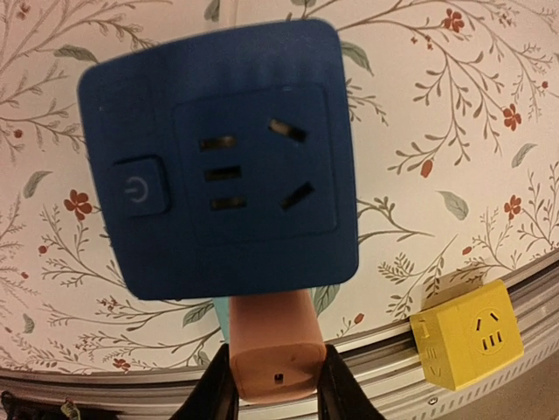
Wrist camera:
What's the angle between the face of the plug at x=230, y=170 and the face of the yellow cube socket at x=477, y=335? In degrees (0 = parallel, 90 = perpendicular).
42°
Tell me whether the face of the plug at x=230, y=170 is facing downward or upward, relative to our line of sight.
down
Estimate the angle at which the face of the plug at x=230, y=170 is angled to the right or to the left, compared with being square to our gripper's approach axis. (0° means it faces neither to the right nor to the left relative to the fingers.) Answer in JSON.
{"direction": "right", "degrees": 2}
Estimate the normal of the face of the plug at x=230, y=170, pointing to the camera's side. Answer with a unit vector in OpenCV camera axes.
[0.05, 0.29, -0.96]
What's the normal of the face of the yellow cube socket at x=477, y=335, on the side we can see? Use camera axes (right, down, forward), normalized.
[-0.13, -0.40, -0.91]
